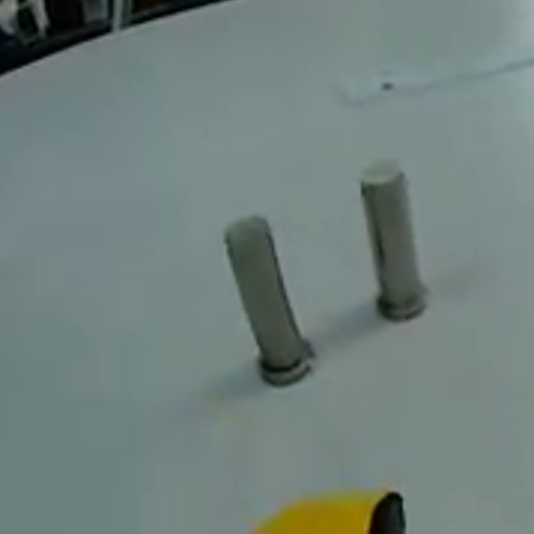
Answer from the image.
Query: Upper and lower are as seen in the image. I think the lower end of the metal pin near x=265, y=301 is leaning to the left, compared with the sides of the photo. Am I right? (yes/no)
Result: No.
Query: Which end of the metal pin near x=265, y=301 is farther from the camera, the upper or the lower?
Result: Lower.
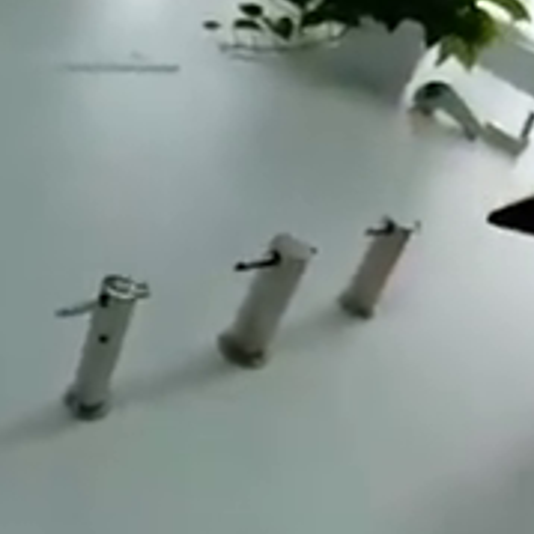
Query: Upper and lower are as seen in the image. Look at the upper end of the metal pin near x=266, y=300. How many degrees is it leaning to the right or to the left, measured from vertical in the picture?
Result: 25 degrees right.
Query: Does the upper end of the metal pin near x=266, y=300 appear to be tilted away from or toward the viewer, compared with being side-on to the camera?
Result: Toward.
